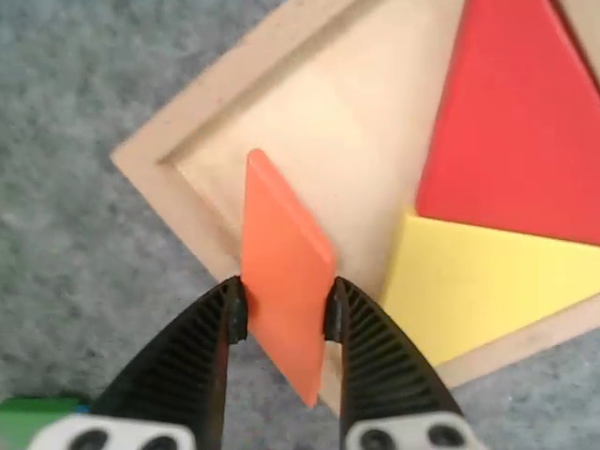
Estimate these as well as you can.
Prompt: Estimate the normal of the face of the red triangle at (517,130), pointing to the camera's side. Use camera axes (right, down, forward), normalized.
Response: (-0.12, 0.39, -0.91)

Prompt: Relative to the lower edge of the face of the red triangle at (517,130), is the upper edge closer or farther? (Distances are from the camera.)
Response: Closer

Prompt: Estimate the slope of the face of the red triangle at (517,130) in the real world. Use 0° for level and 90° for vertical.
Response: 2°

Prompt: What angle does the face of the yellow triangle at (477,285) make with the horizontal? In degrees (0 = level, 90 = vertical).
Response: 1°

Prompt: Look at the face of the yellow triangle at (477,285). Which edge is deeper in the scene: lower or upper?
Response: The lower edge

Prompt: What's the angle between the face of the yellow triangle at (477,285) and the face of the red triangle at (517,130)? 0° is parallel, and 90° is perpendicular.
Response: 1°

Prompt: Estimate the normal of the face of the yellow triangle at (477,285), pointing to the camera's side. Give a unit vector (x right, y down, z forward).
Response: (-0.12, 0.41, -0.90)

